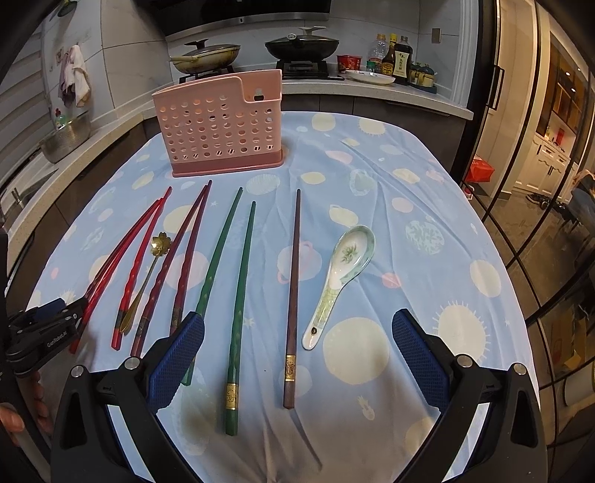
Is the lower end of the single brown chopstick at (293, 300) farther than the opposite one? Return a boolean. false
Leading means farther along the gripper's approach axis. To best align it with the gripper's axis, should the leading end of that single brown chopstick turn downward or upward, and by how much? turn it 35 degrees downward
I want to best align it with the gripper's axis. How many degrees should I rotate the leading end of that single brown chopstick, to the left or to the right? turn it 2 degrees to the left
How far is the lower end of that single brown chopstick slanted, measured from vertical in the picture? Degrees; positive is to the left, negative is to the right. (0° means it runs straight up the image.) 3
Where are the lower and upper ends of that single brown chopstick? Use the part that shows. (288, 409) and (299, 189)
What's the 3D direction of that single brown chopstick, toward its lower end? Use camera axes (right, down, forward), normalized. (-0.03, 0.74, -0.68)
